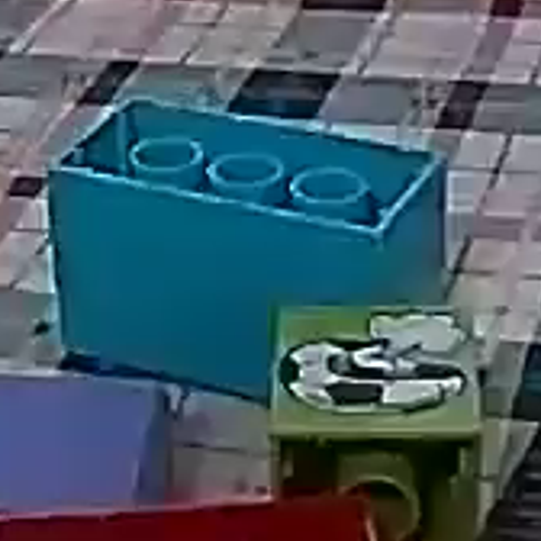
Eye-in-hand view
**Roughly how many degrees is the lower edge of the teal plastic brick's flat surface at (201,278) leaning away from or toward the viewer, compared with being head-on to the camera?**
29° away from the viewer

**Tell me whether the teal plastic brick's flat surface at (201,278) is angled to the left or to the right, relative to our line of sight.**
To the left

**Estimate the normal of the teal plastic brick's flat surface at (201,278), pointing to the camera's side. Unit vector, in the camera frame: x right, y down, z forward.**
(-0.41, 0.43, -0.81)

